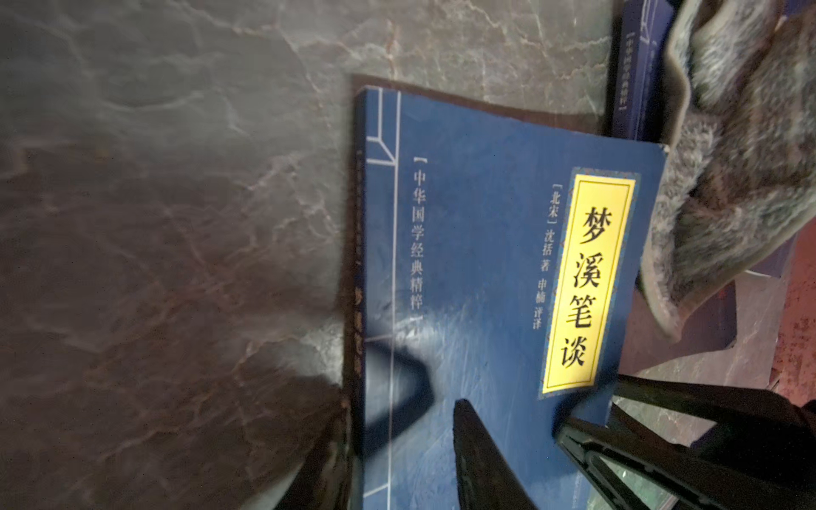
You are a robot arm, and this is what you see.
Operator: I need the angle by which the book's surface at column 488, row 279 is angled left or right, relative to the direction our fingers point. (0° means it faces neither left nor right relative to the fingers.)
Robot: 24° right
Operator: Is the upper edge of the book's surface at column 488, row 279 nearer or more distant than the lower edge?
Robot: Nearer
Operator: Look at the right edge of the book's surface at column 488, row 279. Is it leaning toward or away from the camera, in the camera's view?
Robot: Away
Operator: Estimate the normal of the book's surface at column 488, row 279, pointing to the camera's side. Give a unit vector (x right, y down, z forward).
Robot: (0.40, 0.18, -0.90)
